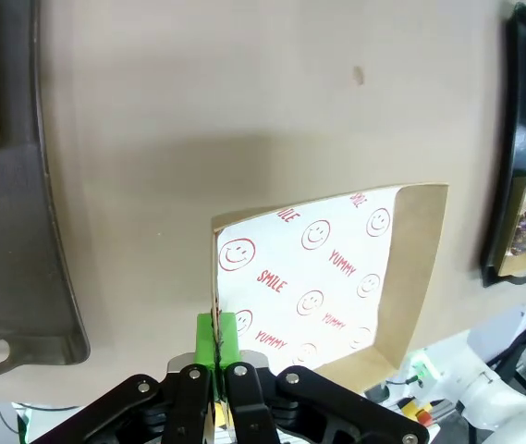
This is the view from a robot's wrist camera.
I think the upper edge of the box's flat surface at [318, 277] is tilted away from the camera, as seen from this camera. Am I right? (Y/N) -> N
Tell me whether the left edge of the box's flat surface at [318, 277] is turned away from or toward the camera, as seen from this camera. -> toward
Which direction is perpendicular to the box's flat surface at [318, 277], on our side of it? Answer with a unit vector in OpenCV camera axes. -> [0.45, 0.33, -0.83]
